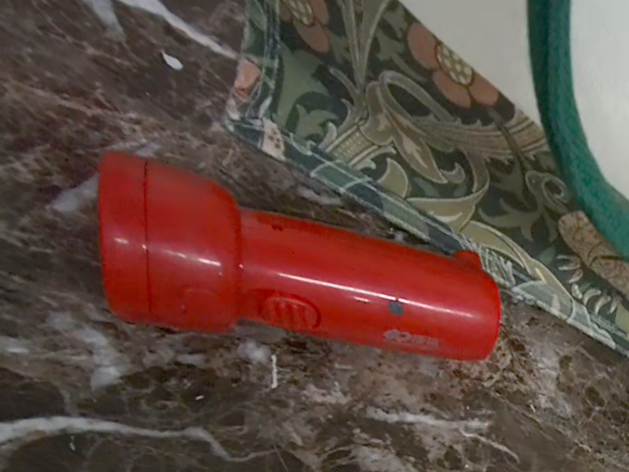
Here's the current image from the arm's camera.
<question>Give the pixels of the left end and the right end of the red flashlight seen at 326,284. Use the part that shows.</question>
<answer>100,235 and 499,321</answer>
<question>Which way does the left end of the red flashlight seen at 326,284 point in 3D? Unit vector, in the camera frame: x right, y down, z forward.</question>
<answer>x=-0.98, y=-0.14, z=-0.15</answer>
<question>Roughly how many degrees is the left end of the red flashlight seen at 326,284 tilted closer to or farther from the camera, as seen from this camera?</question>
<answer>10 deg closer.</answer>
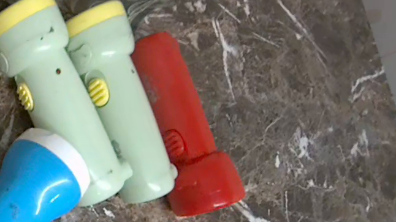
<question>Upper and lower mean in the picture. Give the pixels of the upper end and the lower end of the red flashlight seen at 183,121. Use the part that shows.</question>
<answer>151,35 and 216,210</answer>
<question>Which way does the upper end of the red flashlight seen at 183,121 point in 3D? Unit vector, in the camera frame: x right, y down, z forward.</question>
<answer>x=-0.35, y=-0.93, z=0.10</answer>
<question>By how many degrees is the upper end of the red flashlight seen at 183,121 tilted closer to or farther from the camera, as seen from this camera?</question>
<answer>6 deg farther.</answer>
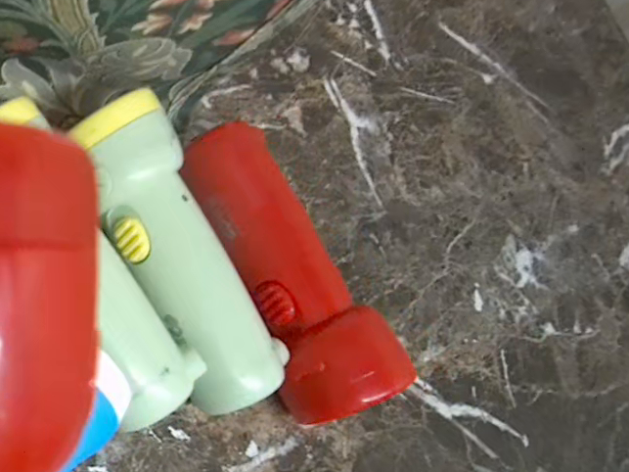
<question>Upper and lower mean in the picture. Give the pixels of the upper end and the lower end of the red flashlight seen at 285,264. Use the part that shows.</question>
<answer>208,132 and 369,408</answer>
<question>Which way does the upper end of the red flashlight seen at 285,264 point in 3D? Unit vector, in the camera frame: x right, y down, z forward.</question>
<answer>x=-0.49, y=-0.87, z=0.08</answer>
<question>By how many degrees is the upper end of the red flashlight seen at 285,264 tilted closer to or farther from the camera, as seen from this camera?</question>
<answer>4 deg farther.</answer>
